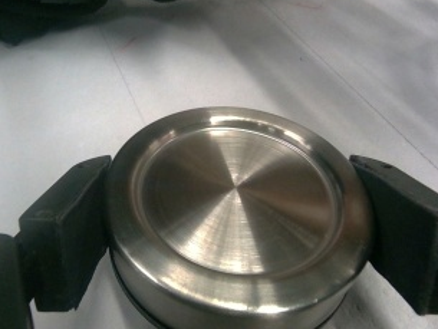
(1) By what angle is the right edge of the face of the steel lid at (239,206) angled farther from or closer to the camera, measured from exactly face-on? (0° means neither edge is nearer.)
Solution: 6 deg farther
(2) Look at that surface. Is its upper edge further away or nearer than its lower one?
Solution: further away
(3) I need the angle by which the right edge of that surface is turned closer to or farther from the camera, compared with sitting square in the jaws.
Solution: 1 deg closer
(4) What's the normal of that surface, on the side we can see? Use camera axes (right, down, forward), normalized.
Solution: x=0.04, y=-0.59, z=-0.80
